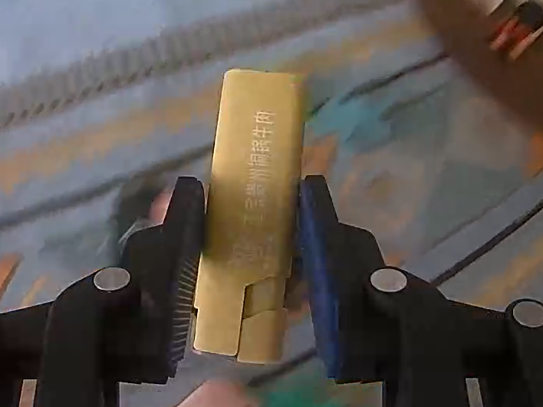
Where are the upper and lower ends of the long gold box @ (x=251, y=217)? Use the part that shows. (x=268, y=70) and (x=233, y=363)
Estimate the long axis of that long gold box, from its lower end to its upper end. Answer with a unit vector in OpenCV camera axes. (0.11, -0.99, 0.12)
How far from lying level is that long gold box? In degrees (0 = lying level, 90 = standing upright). 11 degrees.
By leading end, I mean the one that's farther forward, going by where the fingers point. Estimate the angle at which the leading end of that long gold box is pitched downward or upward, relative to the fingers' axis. 52 degrees up.
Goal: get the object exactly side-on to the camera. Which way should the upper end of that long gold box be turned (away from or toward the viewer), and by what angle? Turn it 5 degrees toward the viewer.
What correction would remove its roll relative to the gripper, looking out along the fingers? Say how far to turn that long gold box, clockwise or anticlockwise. Turn it 9 degrees anticlockwise.
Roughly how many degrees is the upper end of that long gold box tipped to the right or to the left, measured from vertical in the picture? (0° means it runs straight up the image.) 7 degrees right.
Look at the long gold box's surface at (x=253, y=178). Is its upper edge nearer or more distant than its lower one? More distant.
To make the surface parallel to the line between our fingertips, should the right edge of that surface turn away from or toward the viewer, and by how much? Turn it 1 degree away from the viewer.
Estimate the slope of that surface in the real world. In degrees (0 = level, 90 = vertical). 10 degrees.
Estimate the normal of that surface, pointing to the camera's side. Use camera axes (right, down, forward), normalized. (0.04, -0.16, -0.99)
